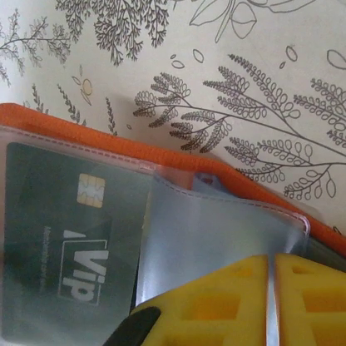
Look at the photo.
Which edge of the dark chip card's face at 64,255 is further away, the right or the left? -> Left
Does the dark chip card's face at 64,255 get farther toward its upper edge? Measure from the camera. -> Nope
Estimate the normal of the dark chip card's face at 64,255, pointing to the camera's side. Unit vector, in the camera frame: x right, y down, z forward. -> [-0.26, 0.36, -0.89]
